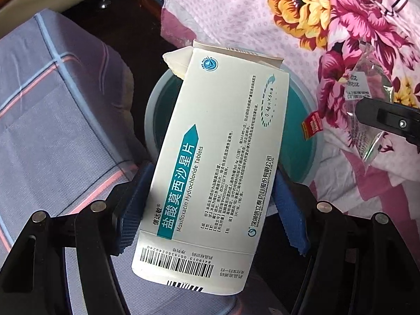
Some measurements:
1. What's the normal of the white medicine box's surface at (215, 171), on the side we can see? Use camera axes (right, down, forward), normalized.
[0.08, -0.11, -0.99]
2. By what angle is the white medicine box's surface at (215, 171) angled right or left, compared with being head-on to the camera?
right by 6°
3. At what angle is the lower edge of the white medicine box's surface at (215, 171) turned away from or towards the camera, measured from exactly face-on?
towards the camera by 3°
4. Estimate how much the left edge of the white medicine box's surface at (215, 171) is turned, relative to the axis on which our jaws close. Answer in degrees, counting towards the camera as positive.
4
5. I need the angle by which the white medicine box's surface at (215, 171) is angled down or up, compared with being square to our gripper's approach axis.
up by 34°
